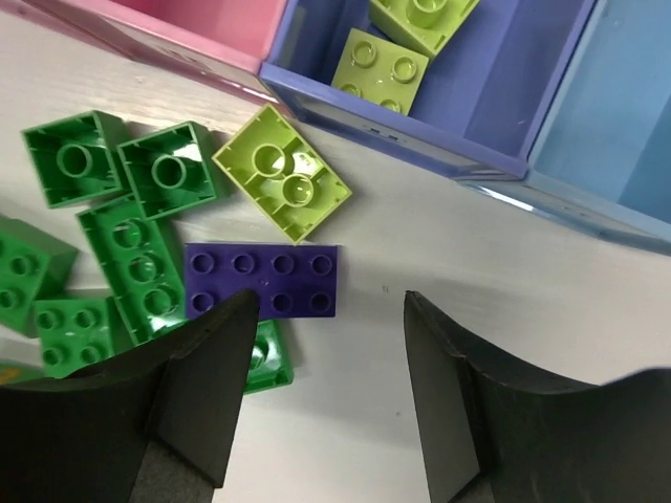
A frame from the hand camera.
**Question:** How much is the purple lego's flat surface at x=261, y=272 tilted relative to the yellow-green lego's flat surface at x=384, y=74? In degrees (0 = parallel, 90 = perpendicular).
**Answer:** 11°

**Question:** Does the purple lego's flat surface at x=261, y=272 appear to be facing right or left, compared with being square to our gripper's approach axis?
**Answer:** Right

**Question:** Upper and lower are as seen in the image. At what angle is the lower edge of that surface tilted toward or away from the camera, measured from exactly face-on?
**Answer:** 8° away from the camera

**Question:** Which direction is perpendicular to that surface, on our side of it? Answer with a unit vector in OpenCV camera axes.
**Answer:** x=0.12, y=0.09, z=-0.99

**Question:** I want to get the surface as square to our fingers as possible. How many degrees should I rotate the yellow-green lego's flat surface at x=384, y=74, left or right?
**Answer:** Turn it 2° right

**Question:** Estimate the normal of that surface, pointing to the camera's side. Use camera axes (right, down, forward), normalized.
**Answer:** x=-0.05, y=0.18, z=-0.98

